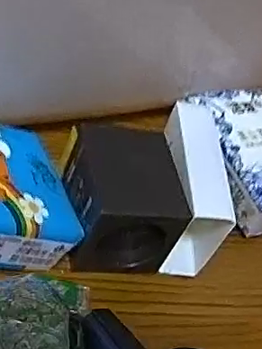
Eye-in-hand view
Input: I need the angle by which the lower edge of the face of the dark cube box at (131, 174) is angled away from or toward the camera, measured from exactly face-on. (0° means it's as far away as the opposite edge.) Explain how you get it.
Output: Normal (right, down, forward): (0.34, -0.67, -0.66)
Result: 46° toward the camera.
